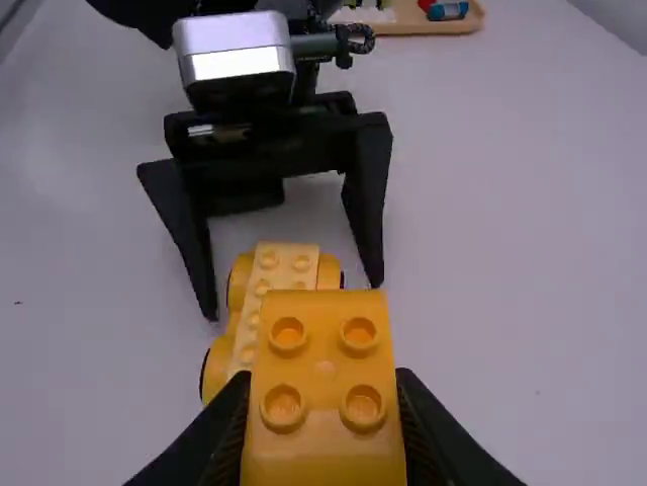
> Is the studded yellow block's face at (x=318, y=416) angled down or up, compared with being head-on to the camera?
up
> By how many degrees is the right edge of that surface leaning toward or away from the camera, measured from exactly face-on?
1 degree toward
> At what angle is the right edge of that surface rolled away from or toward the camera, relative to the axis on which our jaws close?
1 degree away
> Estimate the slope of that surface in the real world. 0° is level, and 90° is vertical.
2 degrees
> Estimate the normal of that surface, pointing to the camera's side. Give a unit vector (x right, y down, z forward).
x=0.00, y=-0.63, z=-0.78
